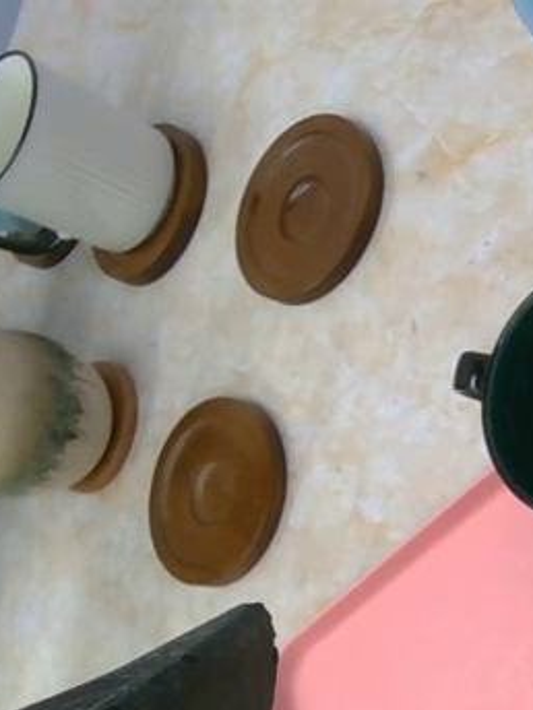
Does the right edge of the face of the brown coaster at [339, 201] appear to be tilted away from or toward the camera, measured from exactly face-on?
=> Toward.
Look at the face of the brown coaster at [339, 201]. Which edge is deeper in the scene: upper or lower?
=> Upper.
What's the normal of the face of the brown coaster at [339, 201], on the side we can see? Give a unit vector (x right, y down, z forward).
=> x=-0.76, y=-0.25, z=-0.60
